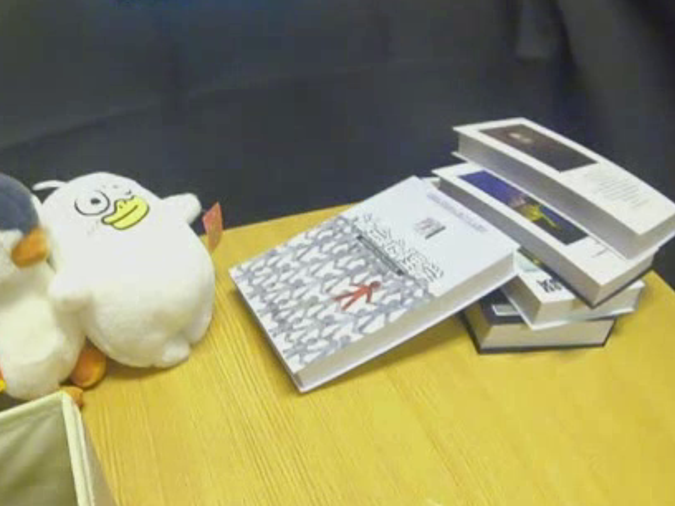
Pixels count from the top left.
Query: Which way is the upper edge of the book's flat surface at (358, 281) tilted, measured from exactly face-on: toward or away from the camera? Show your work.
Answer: Normal (right, down, forward): [-0.21, -0.73, -0.65]
Result: Away from the camera.
